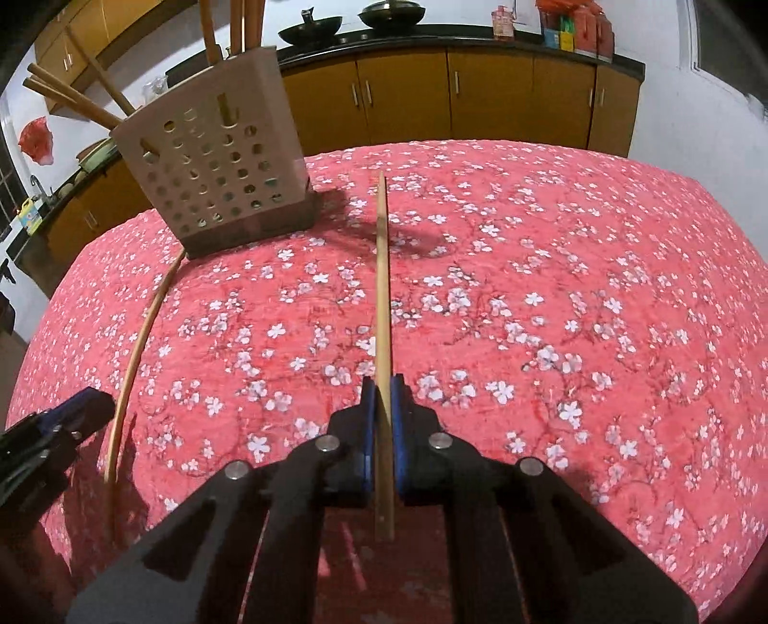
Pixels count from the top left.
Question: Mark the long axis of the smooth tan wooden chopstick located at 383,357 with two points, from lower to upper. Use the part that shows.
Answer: 385,541 and 381,172

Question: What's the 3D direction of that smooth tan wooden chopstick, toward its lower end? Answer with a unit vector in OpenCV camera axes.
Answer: (0.01, 0.79, -0.62)

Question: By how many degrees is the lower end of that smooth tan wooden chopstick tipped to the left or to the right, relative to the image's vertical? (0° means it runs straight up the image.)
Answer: 1 degree to the right

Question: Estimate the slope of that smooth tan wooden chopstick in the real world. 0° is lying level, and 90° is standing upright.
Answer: 1 degree

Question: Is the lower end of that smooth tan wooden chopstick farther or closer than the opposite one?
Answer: Closer

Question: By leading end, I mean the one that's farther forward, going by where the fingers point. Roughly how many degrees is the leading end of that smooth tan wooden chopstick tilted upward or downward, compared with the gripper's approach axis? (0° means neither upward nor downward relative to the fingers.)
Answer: 37 degrees upward

